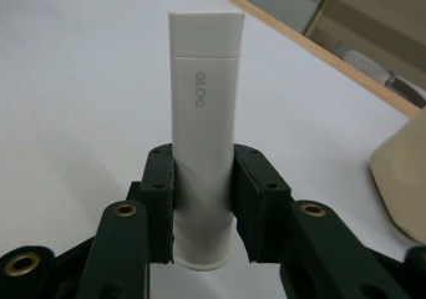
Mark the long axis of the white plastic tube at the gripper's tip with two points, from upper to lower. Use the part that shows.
203,12 and 201,269
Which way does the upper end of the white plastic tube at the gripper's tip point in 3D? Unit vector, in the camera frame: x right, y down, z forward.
(0.02, -0.95, -0.33)
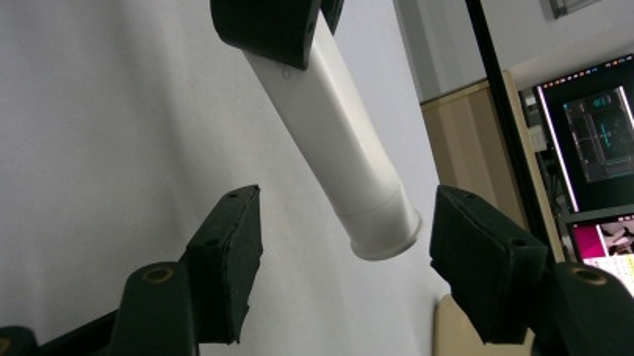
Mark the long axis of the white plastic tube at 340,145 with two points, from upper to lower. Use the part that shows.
280,31 and 397,253
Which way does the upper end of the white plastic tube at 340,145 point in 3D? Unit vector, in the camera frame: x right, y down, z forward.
(-0.48, -0.83, -0.28)
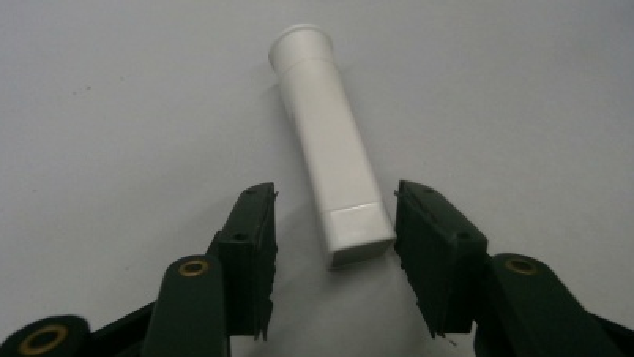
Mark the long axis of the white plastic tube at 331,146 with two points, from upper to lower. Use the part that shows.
295,25 and 363,259
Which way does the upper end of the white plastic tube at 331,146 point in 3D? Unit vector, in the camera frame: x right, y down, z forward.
(-0.22, -0.85, 0.48)
